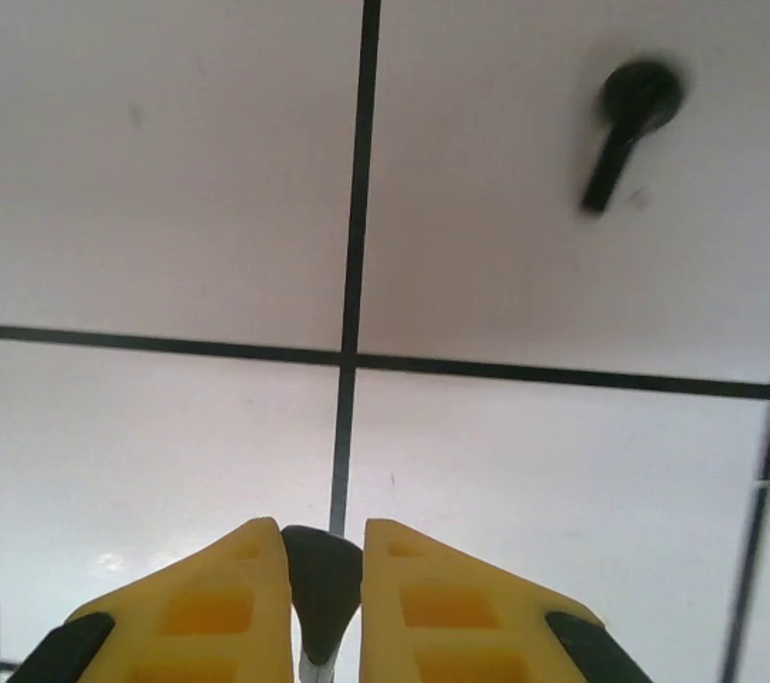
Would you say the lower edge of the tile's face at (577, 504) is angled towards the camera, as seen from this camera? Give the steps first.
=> Normal (right, down, forward): x=0.00, y=0.14, z=-0.99
Result: no
